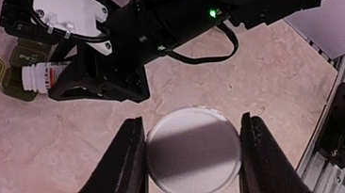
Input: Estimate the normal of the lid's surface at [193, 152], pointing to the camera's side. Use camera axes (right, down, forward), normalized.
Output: [-0.05, -0.12, -0.99]
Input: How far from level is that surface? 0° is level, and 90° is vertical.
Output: 35 degrees.
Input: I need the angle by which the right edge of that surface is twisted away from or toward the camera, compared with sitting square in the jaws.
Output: Away from the camera by 1 degree.
